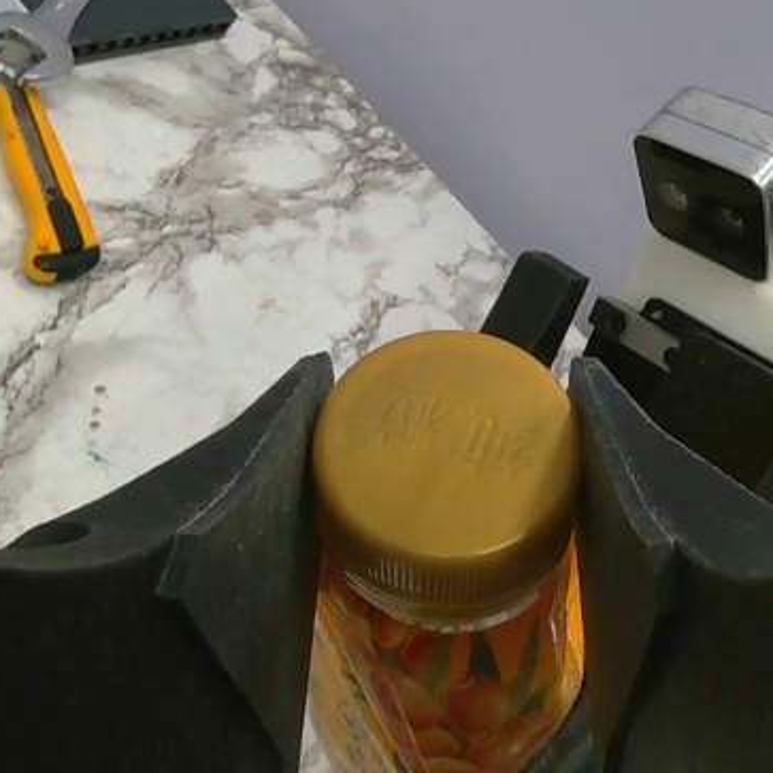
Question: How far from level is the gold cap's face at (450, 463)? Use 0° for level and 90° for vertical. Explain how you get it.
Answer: Normal (right, down, forward): (-0.07, -0.59, -0.81)
Up: (0.56, -0.46, -0.69)
Result: 38 deg.

